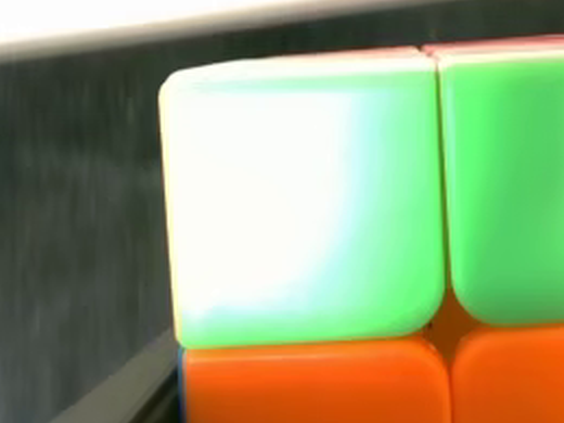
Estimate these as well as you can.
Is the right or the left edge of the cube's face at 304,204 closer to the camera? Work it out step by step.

Normal (right, down, forward): [-0.22, 0.20, -0.96]
Result: right

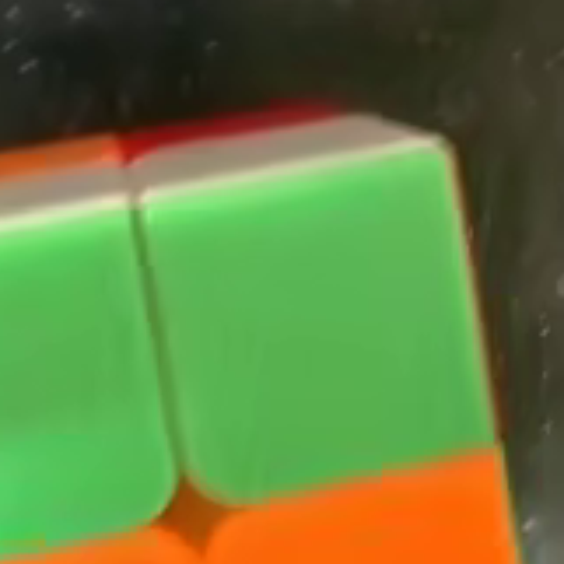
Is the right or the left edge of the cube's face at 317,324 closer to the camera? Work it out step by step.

Normal (right, down, forward): [0.15, 0.18, -0.97]
Result: left

